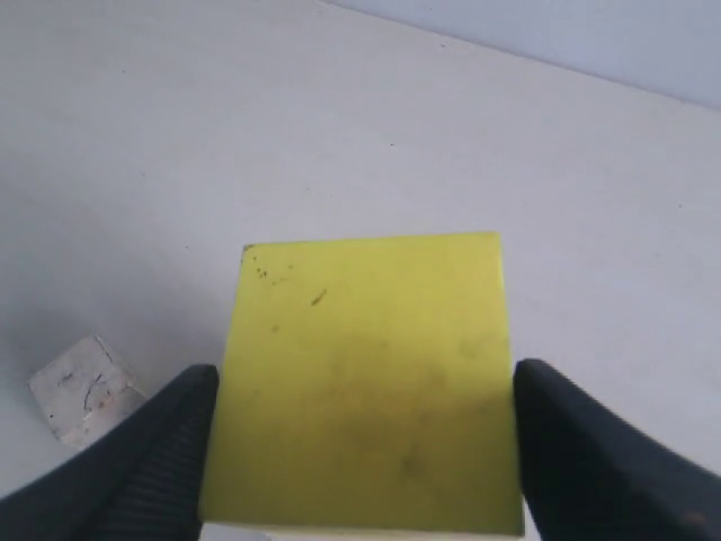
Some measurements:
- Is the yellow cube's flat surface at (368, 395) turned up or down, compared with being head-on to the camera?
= Up
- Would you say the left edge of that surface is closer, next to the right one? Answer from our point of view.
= No
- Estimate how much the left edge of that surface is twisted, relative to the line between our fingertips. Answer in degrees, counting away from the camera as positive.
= 13
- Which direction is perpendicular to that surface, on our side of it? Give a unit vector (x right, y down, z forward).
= x=-0.20, y=-0.47, z=-0.86
